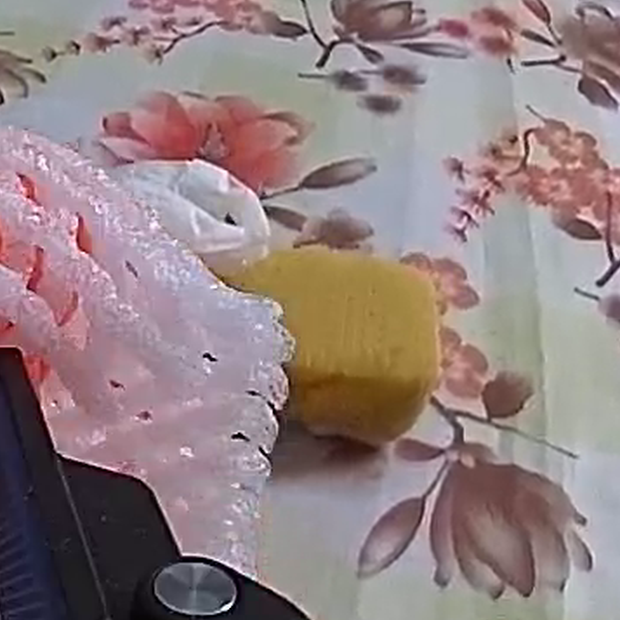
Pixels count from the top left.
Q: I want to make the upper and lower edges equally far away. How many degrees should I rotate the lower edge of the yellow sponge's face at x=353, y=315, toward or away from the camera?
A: turn it away from the camera by 46 deg
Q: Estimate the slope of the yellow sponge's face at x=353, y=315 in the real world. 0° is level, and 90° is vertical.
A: 1 deg
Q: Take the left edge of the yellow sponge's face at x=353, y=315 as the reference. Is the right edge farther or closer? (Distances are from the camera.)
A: farther
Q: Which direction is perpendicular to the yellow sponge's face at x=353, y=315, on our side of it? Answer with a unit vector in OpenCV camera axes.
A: x=0.20, y=-0.70, z=-0.69
